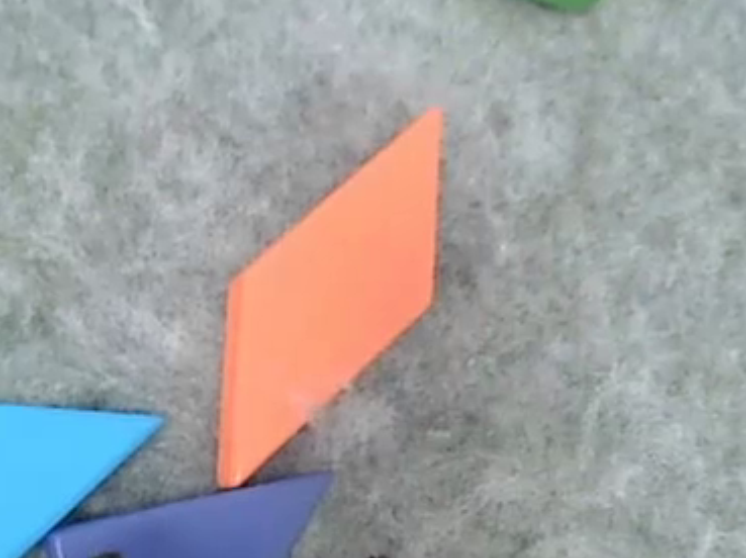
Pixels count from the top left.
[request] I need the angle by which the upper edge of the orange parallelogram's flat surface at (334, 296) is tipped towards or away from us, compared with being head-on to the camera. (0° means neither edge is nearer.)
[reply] away by 12 degrees
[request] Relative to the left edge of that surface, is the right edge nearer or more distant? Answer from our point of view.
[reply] more distant
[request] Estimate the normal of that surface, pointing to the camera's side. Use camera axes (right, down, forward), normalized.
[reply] [0.42, -0.21, -0.89]
